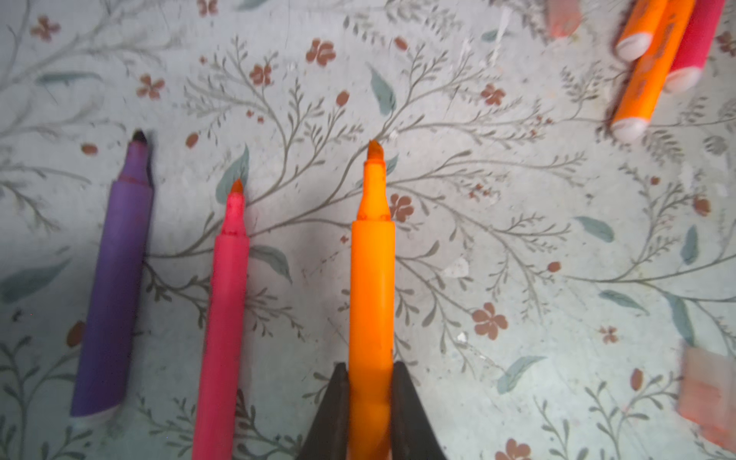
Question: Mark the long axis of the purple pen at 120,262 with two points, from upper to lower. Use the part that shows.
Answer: 140,130 and 97,416

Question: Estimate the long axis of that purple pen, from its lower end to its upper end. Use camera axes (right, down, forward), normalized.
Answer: (0.03, -0.99, 0.14)

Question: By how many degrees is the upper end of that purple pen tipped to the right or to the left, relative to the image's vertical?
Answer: Right by 9°

